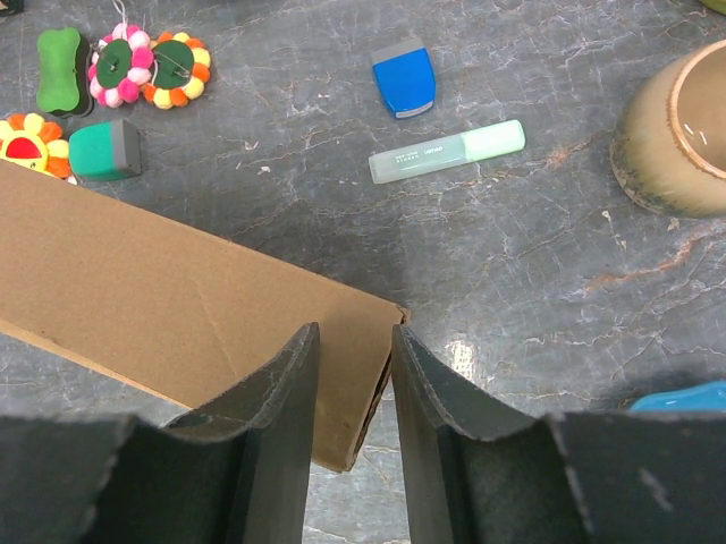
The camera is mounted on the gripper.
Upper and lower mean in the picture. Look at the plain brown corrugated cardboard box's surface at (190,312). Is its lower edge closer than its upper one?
Yes
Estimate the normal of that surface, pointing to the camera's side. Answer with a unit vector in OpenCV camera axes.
x=0.01, y=-0.42, z=-0.91
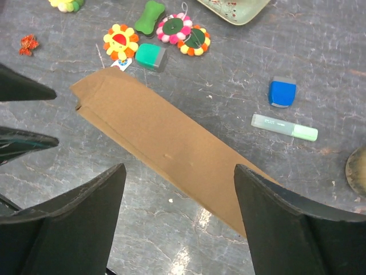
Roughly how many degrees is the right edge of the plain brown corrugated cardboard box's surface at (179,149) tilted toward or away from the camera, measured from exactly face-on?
7° away
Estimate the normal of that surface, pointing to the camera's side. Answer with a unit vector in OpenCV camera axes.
x=0.14, y=-0.29, z=-0.95
